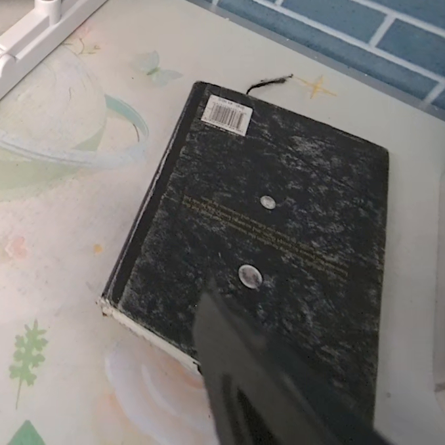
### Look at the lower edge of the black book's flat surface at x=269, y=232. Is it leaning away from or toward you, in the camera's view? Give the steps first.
Normal (right, down, forward): (0.30, -0.46, -0.83)
Result: Toward

